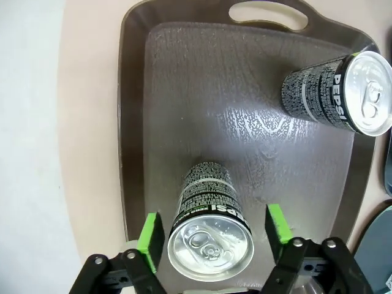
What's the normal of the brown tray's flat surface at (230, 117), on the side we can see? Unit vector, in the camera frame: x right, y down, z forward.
(-0.01, 0.22, -0.97)
